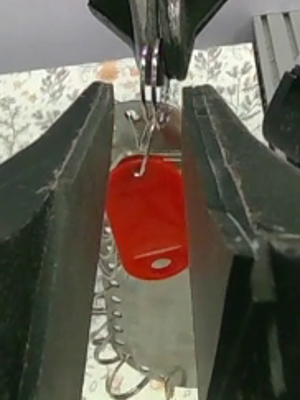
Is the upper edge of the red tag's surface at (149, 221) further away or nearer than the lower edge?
nearer
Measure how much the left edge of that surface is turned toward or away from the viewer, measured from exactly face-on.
8 degrees away from the viewer
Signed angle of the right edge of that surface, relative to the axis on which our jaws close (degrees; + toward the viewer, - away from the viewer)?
6
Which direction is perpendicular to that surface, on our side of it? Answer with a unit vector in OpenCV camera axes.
(-0.12, 0.40, -0.91)
